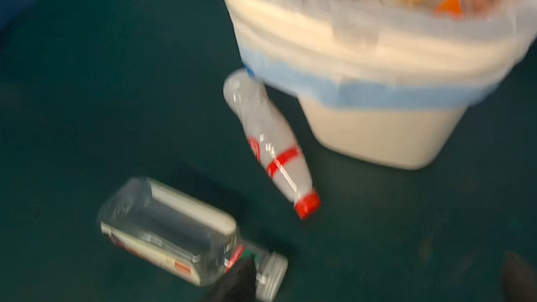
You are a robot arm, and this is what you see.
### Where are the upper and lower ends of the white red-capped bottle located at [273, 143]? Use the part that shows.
[233, 72] and [312, 212]

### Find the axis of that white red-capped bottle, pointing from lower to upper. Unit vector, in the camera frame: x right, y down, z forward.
x=-0.48, y=-0.81, z=0.34

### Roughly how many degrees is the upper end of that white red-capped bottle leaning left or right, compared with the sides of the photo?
left by 30°

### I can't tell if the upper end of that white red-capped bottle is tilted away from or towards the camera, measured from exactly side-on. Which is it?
away

